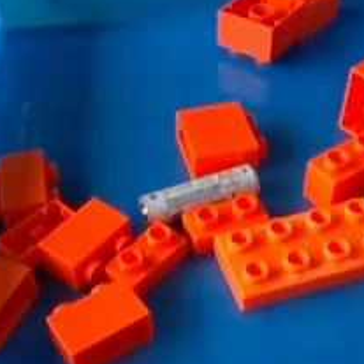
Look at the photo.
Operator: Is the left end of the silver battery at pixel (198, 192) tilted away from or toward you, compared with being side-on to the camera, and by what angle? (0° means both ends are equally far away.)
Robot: Toward by 16°
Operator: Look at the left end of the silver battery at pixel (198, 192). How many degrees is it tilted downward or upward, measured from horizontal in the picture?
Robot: Down by 18°
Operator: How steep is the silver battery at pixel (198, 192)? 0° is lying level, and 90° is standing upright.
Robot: 0°
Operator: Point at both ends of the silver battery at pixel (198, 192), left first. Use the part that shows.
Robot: (141, 211) and (256, 174)
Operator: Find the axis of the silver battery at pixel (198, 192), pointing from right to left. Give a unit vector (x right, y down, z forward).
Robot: x=-0.92, y=0.29, z=-0.25
